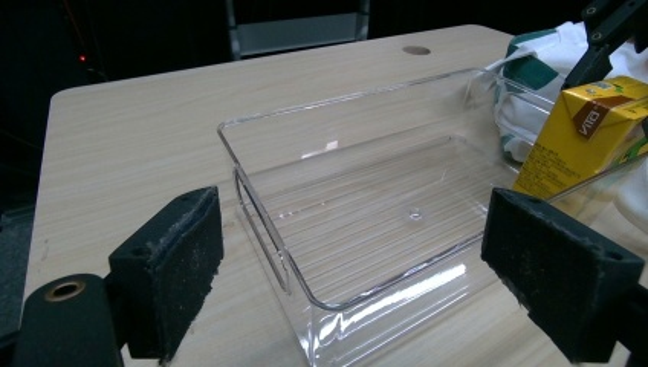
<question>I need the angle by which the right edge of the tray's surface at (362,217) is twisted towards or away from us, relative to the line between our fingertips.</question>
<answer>1 degree away from us</answer>
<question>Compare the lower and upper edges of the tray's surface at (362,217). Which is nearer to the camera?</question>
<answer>The lower edge</answer>
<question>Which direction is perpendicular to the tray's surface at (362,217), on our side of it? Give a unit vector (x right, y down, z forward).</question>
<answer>[0.02, -0.76, -0.65]</answer>
